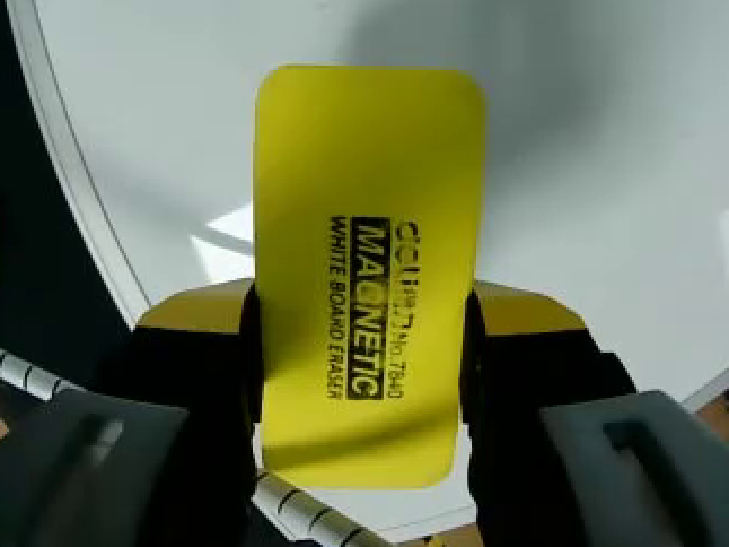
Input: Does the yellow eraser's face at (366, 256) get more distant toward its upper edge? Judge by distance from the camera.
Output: nope
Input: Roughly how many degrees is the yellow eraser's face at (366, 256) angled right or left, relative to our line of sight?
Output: right by 4°
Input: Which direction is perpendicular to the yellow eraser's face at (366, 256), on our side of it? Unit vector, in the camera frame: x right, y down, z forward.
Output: (0.07, 0.25, -0.97)
